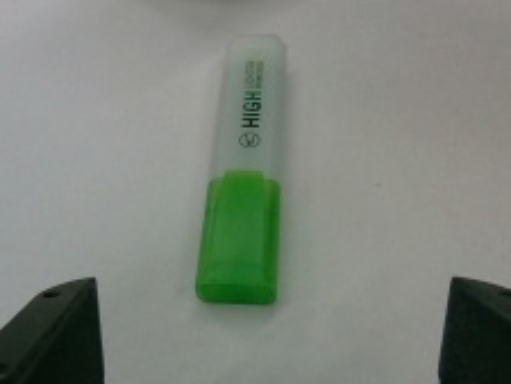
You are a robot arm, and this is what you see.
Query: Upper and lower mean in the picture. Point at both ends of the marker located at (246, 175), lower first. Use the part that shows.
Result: (234, 303) and (259, 34)
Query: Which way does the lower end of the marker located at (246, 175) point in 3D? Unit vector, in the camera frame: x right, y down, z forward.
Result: x=-0.06, y=0.76, z=-0.65
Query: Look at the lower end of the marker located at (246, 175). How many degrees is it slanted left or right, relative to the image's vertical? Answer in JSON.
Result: {"direction": "left", "degrees": 5}
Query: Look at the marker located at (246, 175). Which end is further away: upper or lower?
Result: The upper end
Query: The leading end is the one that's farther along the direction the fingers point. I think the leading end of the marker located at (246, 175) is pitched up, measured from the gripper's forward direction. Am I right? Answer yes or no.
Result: Yes
